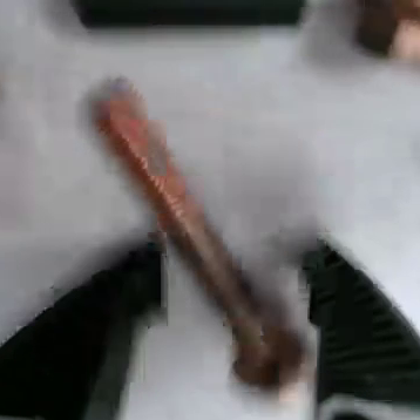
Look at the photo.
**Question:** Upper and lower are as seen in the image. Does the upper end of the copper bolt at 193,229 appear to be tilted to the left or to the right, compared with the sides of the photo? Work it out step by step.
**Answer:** Ends: upper 99,87; lower 293,380
Result: Left.

